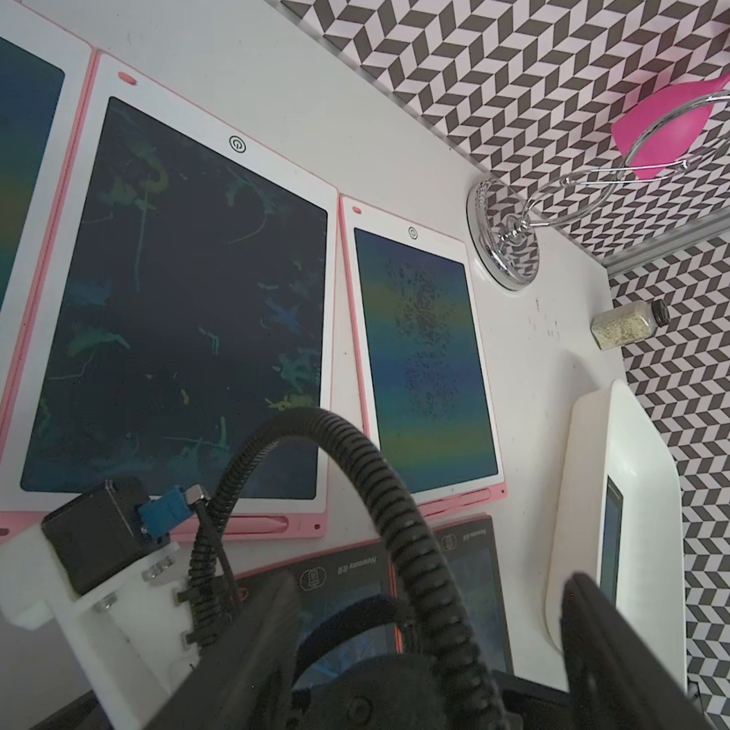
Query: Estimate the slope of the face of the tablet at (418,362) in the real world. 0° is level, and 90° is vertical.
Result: 0 degrees
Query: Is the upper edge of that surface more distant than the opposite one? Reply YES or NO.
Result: YES
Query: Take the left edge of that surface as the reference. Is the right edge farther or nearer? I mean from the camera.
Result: farther
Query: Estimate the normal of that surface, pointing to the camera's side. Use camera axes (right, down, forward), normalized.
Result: [0.65, -0.22, -0.73]
